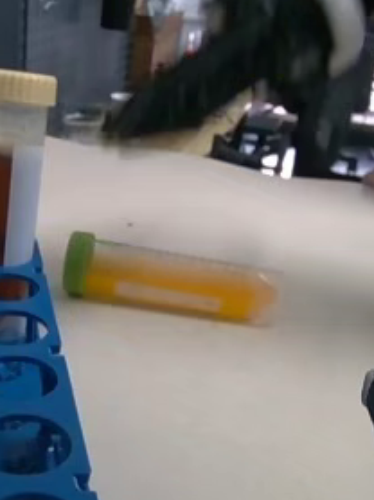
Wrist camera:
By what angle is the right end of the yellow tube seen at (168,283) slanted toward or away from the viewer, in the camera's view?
away by 1 degree
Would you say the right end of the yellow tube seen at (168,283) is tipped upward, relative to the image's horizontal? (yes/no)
no
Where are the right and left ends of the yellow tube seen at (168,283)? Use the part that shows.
(276,300) and (63,267)
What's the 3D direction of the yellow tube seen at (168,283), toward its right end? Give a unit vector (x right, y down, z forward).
[0.99, 0.16, 0.04]
